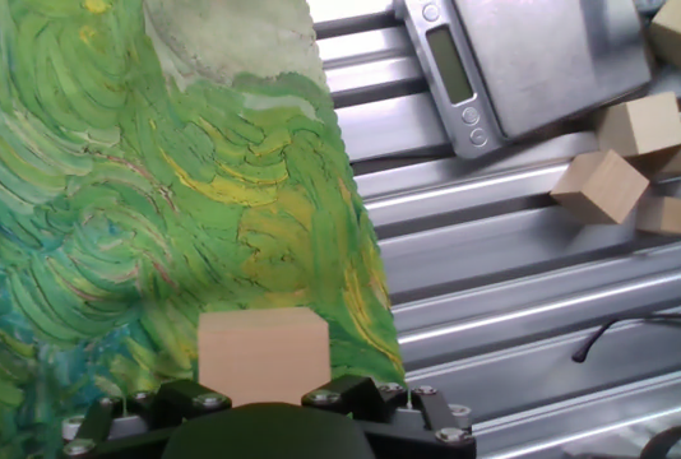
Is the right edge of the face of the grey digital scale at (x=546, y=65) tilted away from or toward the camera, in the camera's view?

away

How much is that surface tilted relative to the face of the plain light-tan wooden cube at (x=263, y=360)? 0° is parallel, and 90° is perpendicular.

2°

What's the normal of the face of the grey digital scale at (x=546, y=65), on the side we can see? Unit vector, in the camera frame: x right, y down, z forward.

x=0.22, y=0.01, z=-0.97

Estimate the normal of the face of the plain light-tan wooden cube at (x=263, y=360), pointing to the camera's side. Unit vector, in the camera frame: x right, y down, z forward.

x=0.21, y=-0.02, z=-0.98

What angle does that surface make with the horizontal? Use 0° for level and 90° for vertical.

2°

